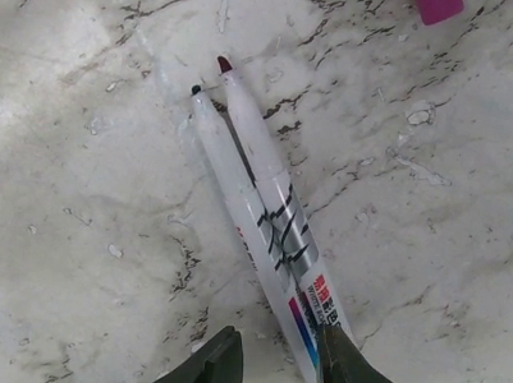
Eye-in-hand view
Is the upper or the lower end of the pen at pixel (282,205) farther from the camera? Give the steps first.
Ends: lower (339,343); upper (221,57)
Axis, upper to lower (right, down, forward): x=0.38, y=0.89, z=0.25
Result: The lower end.
